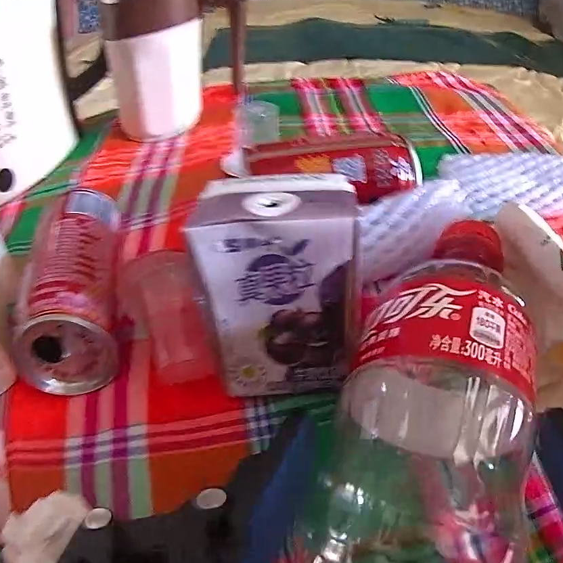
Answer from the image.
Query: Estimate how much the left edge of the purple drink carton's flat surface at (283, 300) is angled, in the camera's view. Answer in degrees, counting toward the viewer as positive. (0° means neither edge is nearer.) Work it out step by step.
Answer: Normal (right, down, forward): x=-0.07, y=0.57, z=-0.82
Result: -4
